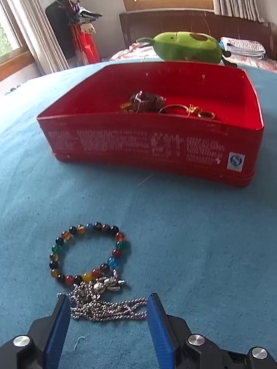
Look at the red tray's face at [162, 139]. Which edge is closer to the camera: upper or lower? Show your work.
Normal (right, down, forward): [-0.33, 0.67, -0.66]
Result: The upper edge
